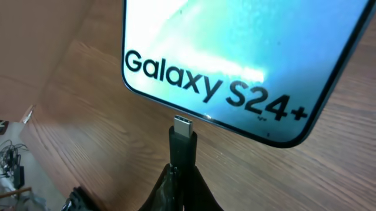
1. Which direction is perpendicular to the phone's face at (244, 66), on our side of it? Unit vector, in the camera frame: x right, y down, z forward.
[-0.41, 0.25, -0.88]
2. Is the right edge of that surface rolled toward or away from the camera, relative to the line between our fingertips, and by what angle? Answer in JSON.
{"direction": "toward", "degrees": 25}
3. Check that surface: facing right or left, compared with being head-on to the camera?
Left.
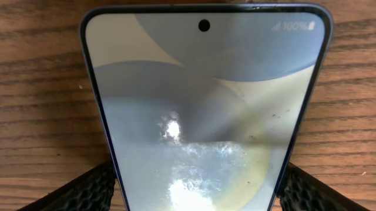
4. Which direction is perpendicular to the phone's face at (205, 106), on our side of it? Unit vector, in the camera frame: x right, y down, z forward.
[-0.01, 0.49, -0.87]
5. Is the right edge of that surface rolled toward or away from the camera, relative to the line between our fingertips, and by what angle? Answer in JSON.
{"direction": "none", "degrees": 0}
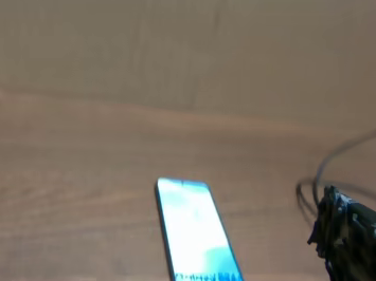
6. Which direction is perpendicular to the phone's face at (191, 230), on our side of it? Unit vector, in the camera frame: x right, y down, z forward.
[0.27, -0.82, -0.51]
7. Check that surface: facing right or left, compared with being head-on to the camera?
Right.
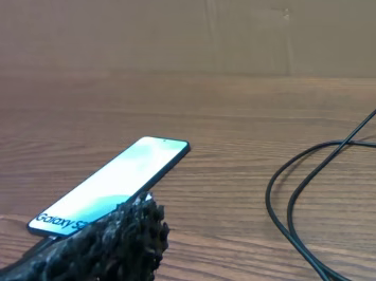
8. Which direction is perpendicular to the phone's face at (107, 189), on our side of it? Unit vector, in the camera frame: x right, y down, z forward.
[-0.23, -0.83, -0.50]
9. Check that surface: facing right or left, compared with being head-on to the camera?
Left.
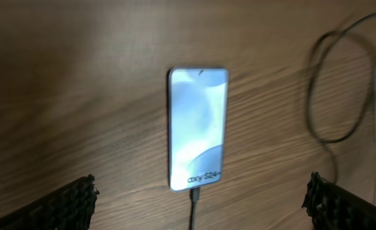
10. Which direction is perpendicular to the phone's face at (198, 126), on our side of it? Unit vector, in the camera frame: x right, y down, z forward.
[0.36, 0.26, -0.89]
